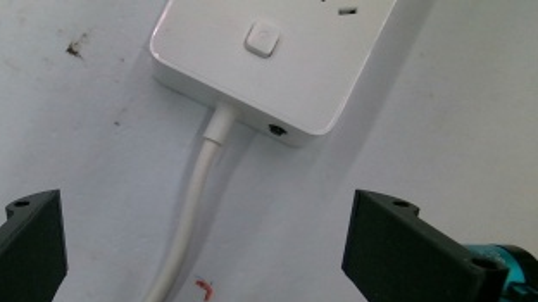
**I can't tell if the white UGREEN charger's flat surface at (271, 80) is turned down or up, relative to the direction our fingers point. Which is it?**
up

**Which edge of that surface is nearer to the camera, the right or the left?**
left

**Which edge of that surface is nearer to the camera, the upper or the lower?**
lower

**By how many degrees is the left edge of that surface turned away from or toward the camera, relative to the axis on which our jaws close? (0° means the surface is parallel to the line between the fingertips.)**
1 deg away

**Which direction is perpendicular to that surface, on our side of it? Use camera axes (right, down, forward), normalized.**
(0.22, -0.13, -0.97)

